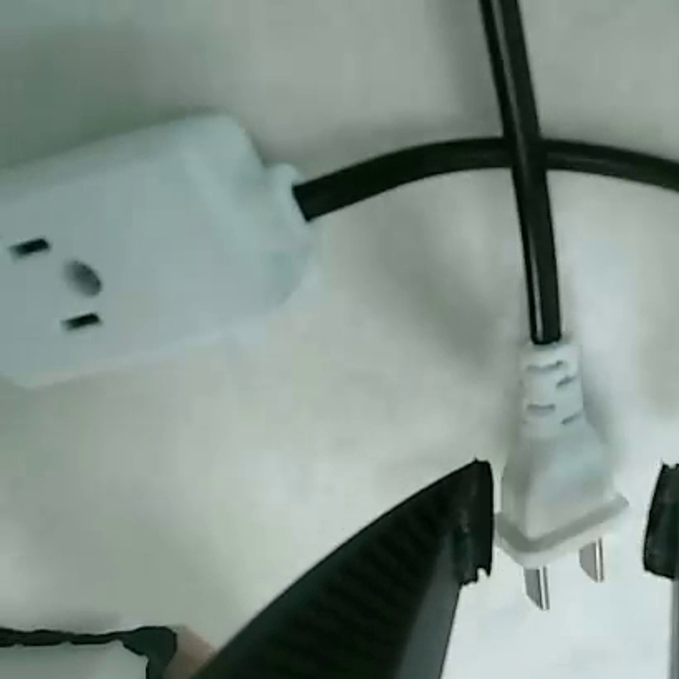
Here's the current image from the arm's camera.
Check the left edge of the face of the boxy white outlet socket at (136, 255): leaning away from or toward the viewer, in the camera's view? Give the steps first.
Normal (right, down, forward): [-0.28, 0.45, -0.85]
Result: Away from the viewer.
